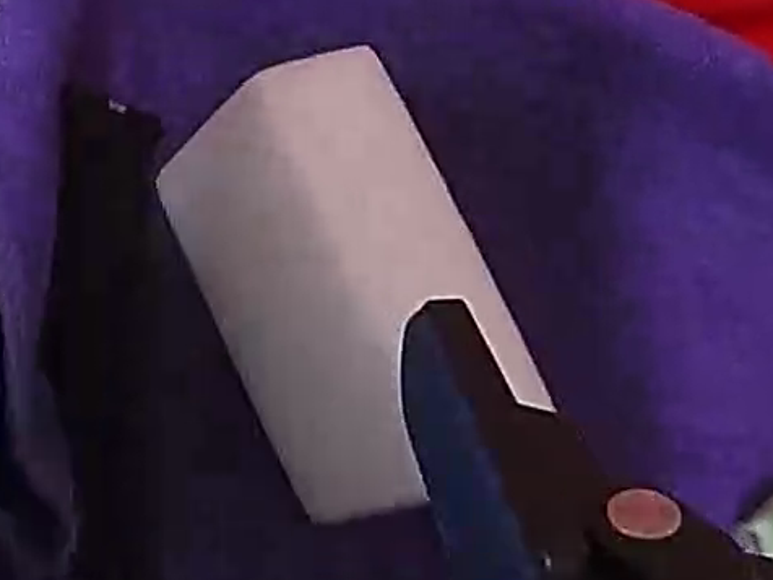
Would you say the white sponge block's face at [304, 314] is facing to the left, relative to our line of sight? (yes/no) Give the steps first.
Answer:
Normal (right, down, forward): x=-0.73, y=0.31, z=-0.61
Result: Yes
